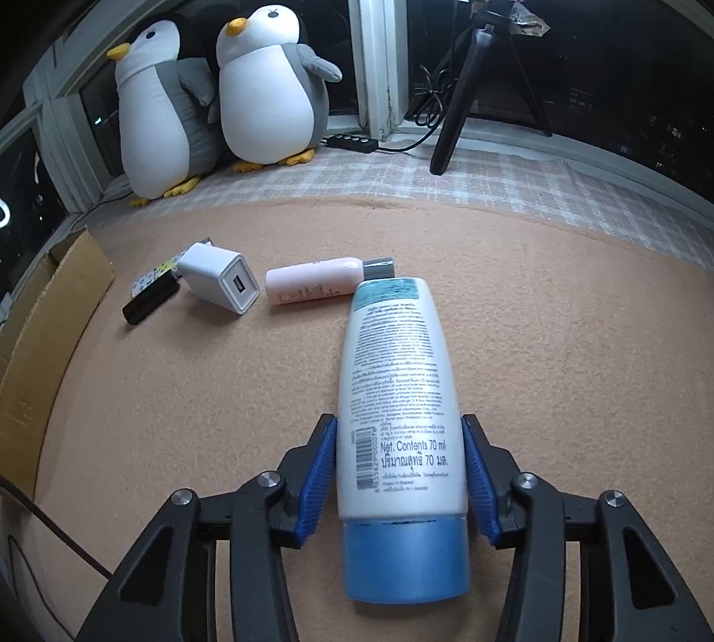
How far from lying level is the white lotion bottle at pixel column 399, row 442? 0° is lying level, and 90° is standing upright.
1 degree
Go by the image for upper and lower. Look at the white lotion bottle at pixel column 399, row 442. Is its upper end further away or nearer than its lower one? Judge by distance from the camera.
further away
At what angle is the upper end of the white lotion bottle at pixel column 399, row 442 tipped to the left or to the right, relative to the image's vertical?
4 degrees to the left
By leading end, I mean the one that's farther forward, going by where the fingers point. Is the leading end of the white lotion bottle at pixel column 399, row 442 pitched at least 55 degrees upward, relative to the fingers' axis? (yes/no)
no
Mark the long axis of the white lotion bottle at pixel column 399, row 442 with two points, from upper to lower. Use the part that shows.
column 387, row 277 and column 412, row 604
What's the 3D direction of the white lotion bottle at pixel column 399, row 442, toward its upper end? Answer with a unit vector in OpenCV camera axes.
(0.01, -0.78, 0.62)
